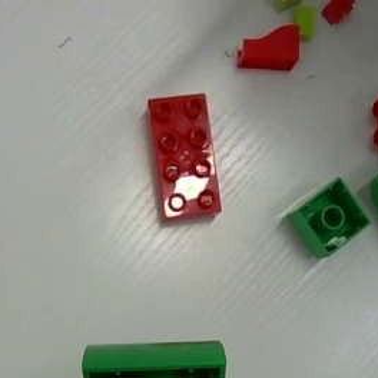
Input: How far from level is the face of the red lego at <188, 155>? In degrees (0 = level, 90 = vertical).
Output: 4 deg
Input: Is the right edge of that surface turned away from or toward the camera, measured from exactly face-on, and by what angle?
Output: Away from the camera by 5 deg
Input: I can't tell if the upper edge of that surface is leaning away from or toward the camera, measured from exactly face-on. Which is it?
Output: Away from the camera
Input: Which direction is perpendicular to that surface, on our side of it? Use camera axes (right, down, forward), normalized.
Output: x=0.09, y=-0.14, z=-0.99
